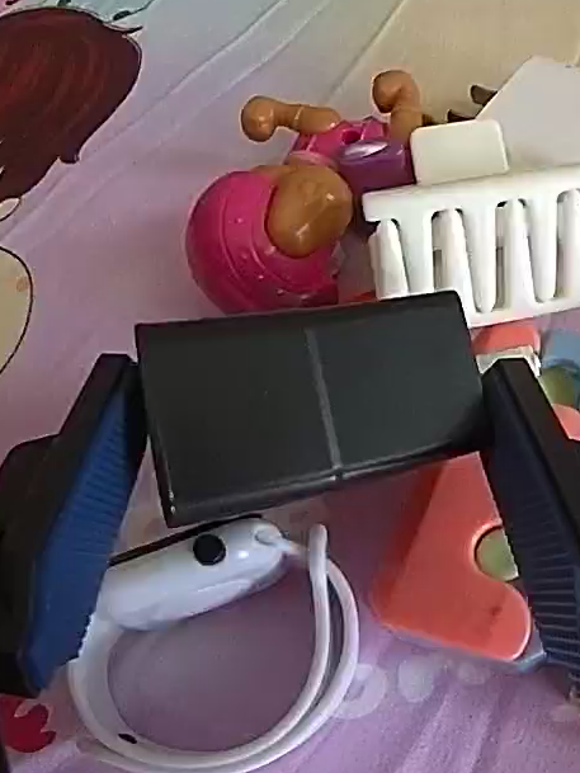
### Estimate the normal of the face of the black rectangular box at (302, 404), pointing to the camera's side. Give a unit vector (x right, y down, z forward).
(0.14, -0.14, -0.98)

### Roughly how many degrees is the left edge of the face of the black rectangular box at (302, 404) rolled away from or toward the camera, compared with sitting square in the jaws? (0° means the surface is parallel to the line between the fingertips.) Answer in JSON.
{"direction": "toward", "degrees": 9}

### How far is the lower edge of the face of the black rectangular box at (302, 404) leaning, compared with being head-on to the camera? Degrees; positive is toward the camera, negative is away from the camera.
7

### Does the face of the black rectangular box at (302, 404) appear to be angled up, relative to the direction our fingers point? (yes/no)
yes

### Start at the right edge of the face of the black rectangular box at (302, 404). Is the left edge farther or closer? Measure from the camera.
closer

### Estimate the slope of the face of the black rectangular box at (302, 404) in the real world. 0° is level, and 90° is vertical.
31°

